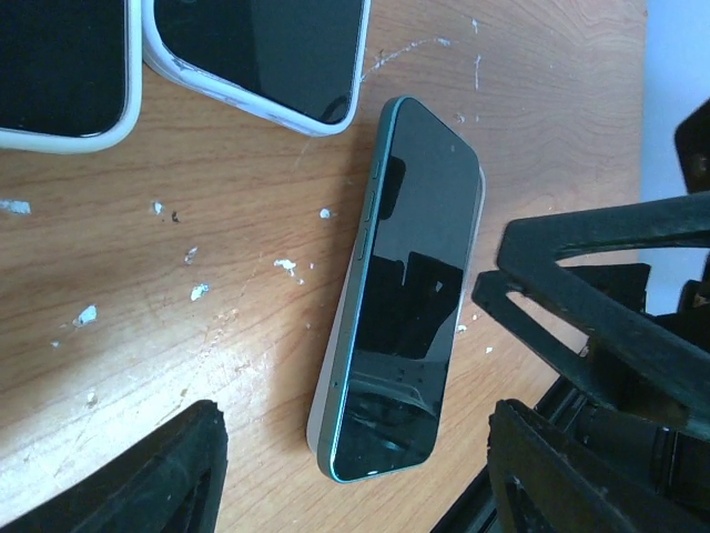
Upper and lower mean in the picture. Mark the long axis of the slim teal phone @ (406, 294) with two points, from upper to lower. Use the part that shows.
(451, 104) and (359, 487)
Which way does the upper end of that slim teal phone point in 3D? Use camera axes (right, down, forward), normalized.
[0.25, -0.96, 0.16]
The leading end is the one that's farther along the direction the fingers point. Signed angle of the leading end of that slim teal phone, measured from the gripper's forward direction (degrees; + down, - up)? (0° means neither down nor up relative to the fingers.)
-56
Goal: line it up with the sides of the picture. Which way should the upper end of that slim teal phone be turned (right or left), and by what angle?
turn it left by 13 deg
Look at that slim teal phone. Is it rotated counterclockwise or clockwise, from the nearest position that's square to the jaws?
clockwise
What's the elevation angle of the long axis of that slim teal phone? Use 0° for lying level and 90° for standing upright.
0 deg
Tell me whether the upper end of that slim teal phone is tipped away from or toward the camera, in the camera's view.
away from the camera
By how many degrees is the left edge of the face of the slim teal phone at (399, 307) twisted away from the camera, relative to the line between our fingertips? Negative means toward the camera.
-47
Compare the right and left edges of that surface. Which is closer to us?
the left edge
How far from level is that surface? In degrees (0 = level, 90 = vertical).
0 deg
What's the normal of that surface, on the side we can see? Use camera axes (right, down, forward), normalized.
[0.73, 0.07, -0.68]
